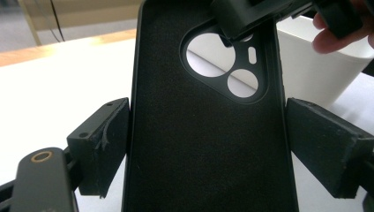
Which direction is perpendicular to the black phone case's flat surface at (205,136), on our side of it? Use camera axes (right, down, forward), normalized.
x=0.02, y=-0.28, z=-0.96
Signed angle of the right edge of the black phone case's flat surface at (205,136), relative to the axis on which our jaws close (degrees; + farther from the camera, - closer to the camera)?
1
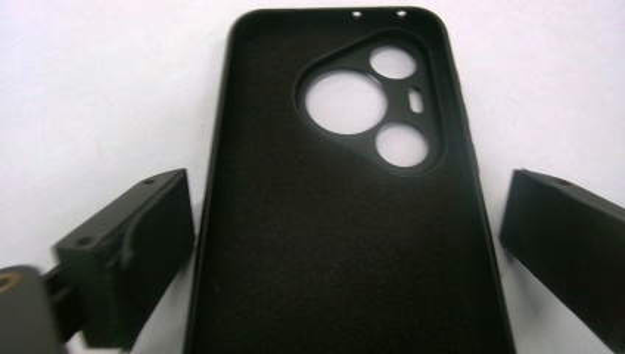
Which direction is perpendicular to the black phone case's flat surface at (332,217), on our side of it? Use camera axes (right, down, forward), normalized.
x=-0.01, y=-0.39, z=-0.92
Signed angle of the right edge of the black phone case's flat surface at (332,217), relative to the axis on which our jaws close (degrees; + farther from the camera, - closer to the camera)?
-1
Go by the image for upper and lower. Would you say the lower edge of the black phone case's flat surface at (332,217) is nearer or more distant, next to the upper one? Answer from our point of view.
Nearer
